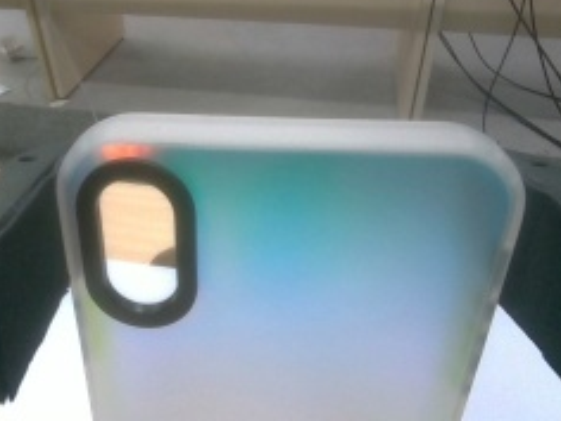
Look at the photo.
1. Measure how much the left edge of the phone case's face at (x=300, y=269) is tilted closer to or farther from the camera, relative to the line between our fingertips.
farther from the camera by 2°
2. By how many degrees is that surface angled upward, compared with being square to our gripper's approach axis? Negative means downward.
-4
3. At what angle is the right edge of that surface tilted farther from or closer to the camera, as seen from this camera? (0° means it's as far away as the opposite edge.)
farther from the camera by 7°
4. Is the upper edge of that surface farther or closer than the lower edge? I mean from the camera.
closer
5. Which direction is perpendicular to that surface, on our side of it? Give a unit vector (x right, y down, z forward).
(0.07, 0.50, -0.87)
